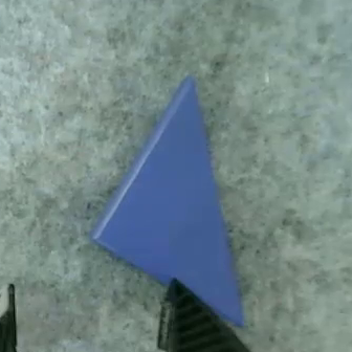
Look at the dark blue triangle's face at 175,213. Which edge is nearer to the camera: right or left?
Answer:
left
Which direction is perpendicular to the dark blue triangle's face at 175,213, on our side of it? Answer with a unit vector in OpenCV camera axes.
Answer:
x=0.28, y=0.01, z=-0.96
